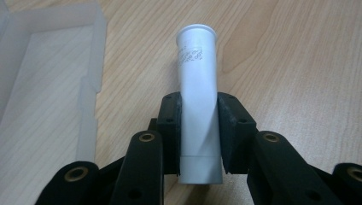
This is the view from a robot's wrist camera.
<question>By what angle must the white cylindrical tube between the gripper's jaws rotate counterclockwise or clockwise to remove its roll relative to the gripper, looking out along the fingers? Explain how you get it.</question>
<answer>Ends: upper x=196, y=24; lower x=201, y=184
Axis, lower to upper (right, down, forward): x=-0.01, y=-0.95, z=0.30
Fingers: x=0.00, y=-0.30, z=0.95
Result: 0°.</answer>
